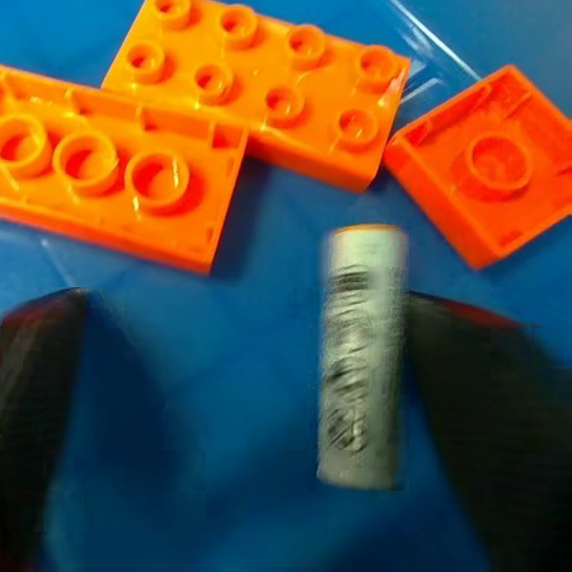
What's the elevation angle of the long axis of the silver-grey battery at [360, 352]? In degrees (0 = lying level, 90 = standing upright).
5 degrees.
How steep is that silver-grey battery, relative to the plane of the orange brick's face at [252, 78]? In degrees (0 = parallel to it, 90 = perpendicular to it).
4 degrees.
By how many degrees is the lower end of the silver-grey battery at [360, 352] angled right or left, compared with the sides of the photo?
Left by 2 degrees.
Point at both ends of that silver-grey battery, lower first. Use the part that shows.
[355, 488] and [365, 225]
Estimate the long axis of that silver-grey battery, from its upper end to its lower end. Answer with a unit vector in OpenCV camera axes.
(-0.07, 0.97, -0.22)
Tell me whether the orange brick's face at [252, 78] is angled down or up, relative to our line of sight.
Up.
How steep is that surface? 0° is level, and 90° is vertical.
2 degrees.
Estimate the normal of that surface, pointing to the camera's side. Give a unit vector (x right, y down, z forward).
(0.24, -0.26, -0.94)
